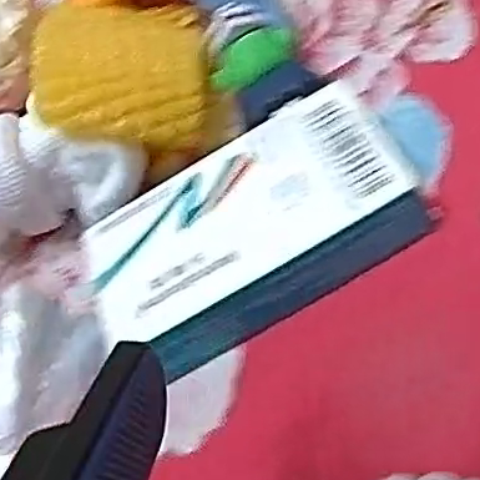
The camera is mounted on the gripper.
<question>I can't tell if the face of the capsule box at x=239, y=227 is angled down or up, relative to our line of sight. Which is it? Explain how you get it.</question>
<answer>Normal (right, down, forward): [-0.42, -0.53, -0.74]
Result: Up.</answer>
